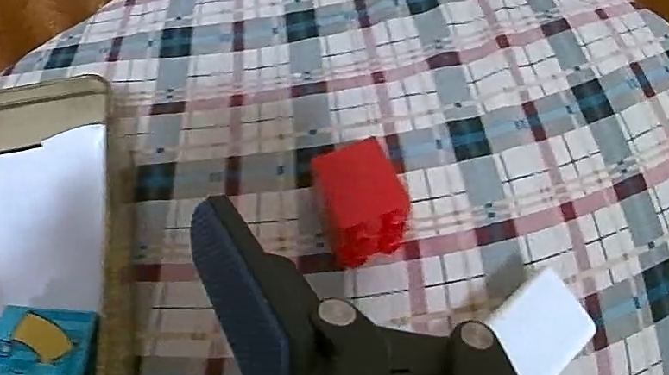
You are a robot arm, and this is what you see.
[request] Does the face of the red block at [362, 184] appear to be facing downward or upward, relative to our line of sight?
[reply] Up
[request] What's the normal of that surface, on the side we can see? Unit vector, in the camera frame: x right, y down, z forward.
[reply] x=-0.01, y=-0.58, z=-0.81
